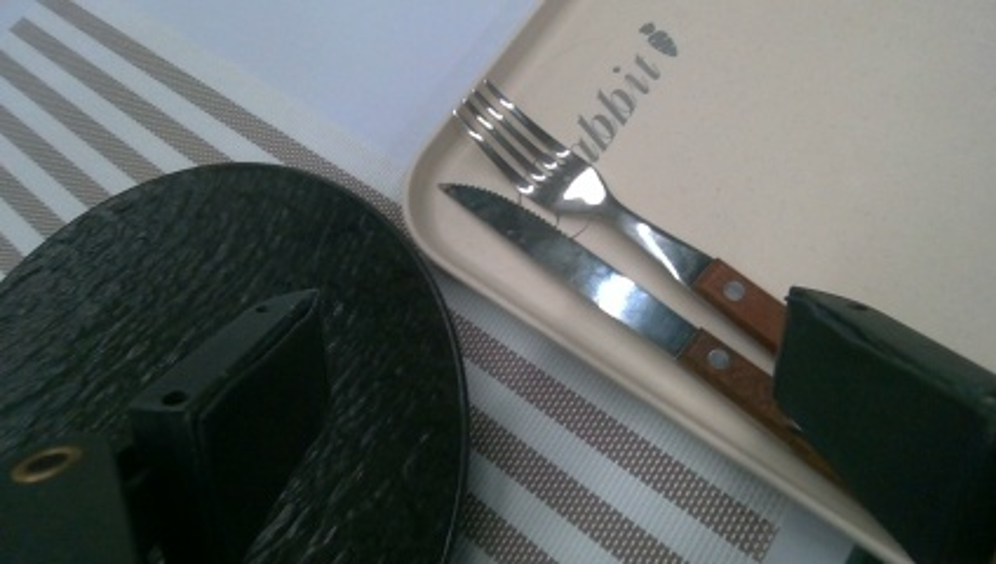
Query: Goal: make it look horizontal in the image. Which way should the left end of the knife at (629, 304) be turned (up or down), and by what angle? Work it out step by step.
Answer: Ends: left (448, 175); right (849, 463)
Result: turn it 36° down
